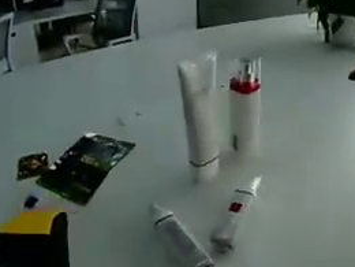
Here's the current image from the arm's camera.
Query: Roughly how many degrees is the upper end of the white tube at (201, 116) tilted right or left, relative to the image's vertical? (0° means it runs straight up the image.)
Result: Left by 4 deg.
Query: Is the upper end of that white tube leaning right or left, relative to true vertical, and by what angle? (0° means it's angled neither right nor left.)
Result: Left by 1 deg.
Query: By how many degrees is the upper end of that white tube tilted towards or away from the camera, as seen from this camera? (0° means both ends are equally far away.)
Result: Towards the camera by 30 deg.
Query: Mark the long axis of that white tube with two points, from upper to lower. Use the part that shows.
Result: (197, 53) and (206, 180)
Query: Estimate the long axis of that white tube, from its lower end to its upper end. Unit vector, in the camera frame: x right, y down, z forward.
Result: x=-0.10, y=-0.85, z=-0.52
